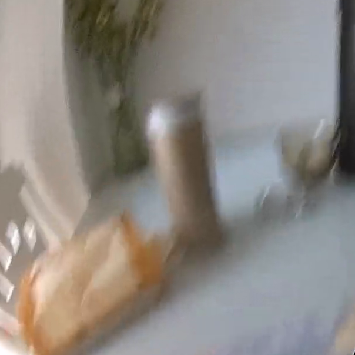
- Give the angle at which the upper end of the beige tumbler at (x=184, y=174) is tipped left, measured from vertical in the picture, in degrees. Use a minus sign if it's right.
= 13
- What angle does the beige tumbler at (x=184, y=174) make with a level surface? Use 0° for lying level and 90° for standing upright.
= 89°
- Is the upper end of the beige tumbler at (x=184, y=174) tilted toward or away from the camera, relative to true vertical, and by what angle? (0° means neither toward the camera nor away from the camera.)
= 1° away from the camera
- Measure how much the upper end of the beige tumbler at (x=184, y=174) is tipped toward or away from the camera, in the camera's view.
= 18° toward the camera
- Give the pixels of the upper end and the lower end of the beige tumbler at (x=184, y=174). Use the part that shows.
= (x=171, y=98) and (x=205, y=249)
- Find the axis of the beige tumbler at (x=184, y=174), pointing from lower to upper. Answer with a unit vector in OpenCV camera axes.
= (-0.27, -0.92, -0.29)
